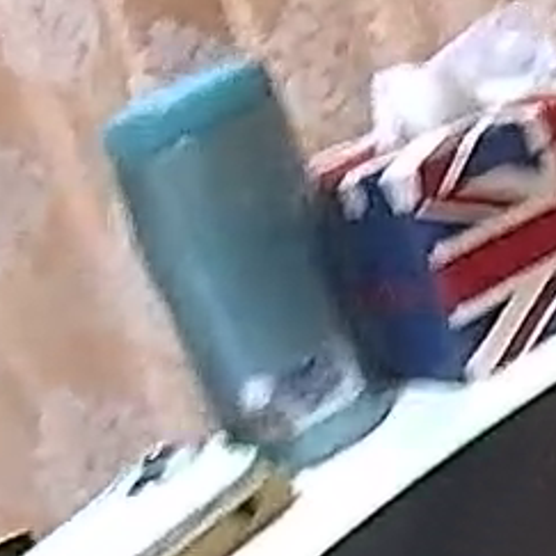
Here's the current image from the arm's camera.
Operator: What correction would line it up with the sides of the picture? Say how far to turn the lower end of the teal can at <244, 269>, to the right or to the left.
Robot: turn it 19° left
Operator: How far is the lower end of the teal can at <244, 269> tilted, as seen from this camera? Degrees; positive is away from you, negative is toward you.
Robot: 11
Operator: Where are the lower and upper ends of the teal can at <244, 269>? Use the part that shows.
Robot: <312, 461> and <182, 79>
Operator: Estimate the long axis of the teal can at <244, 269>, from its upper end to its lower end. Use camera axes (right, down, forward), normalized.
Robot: (0.34, 0.92, 0.20)
